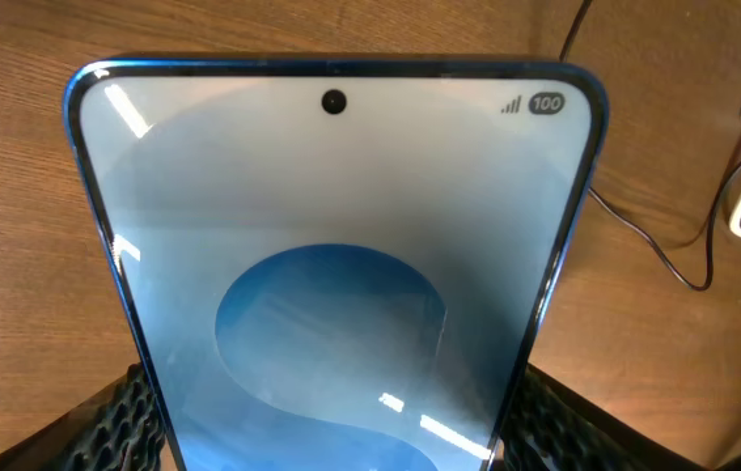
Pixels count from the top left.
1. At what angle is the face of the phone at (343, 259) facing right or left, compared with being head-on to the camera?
0 deg.
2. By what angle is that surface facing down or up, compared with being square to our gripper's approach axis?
Down by 2 deg.
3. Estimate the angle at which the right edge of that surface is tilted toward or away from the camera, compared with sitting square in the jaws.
Toward by 1 deg.
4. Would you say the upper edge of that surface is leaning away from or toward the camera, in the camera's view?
Toward.
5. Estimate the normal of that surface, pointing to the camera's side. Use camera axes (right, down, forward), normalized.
[0.05, 0.48, -0.88]
